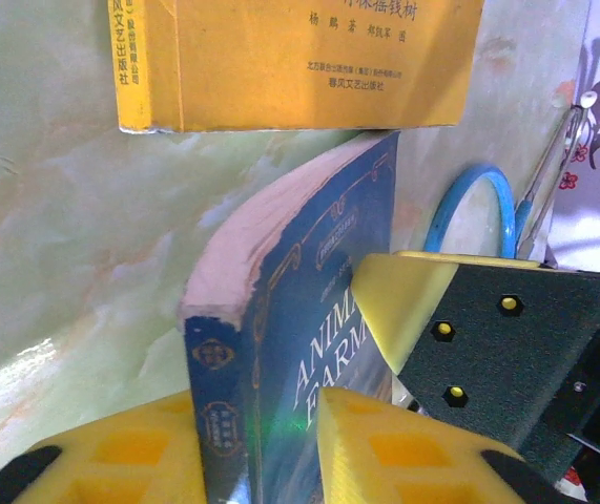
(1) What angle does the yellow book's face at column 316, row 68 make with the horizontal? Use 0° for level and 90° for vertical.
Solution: 2°
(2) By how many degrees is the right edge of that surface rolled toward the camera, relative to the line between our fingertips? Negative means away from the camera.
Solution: -45
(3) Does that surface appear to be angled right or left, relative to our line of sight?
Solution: Right
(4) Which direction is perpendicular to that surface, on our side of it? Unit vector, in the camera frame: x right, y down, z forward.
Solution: x=0.74, y=0.28, z=-0.61
